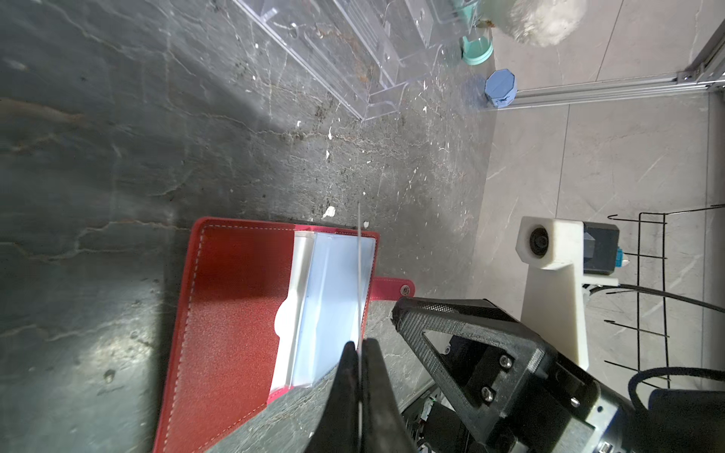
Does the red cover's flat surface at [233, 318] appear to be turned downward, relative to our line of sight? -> yes
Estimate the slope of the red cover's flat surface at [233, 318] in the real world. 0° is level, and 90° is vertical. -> 3°
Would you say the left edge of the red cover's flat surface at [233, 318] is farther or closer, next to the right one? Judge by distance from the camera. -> closer
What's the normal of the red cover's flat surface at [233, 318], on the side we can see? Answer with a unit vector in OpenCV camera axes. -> (0.81, 0.19, -0.56)
